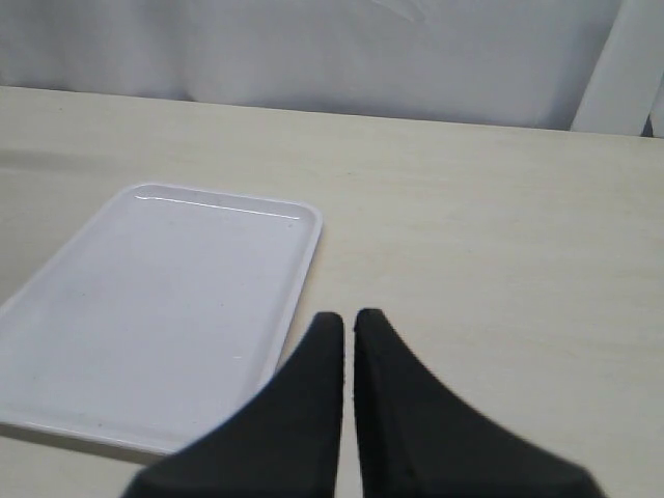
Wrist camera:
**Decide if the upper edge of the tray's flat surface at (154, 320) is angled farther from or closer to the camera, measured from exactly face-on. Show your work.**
Normal (right, down, forward): x=0.03, y=-0.77, z=-0.64
Result: Farther.

